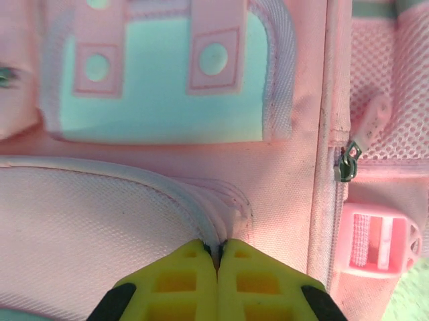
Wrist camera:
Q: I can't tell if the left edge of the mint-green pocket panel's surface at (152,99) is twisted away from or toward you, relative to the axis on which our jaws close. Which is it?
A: away
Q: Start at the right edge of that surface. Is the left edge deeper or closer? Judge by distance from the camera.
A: deeper
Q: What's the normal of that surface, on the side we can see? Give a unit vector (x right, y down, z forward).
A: x=-0.20, y=0.02, z=-0.98
